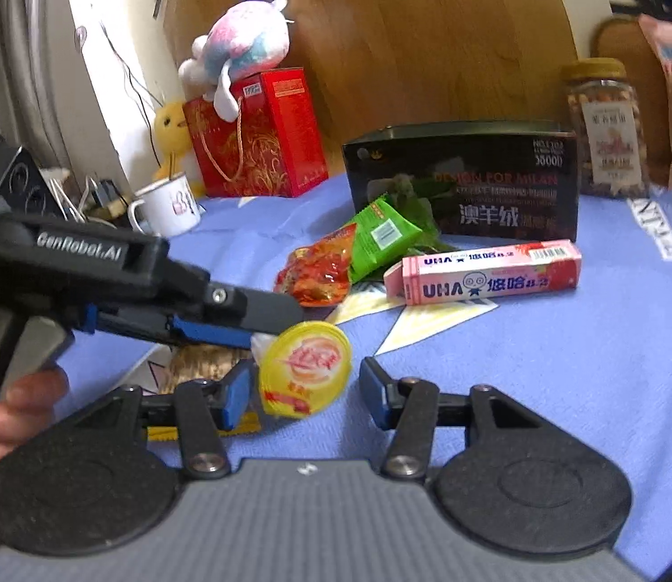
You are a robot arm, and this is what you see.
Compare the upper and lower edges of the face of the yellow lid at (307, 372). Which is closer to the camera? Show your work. Normal (right, down, forward): [0.52, 0.32, -0.79]
Result: upper
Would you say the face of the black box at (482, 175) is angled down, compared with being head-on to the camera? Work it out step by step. Normal (right, down, forward): [-0.51, 0.51, -0.69]
Result: yes
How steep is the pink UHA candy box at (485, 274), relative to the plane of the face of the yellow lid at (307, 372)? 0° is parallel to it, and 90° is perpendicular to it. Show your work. Ends: left (385, 286); right (582, 262)
Axis, right to left (right, down, forward): [-0.96, 0.11, 0.27]
Other normal: [0.52, 0.32, -0.79]
Result: 43 deg
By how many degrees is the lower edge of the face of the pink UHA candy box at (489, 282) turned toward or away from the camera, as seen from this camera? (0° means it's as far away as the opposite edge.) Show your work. Normal (right, down, forward): [-0.19, 0.49, -0.85]
Result: away by 29 deg
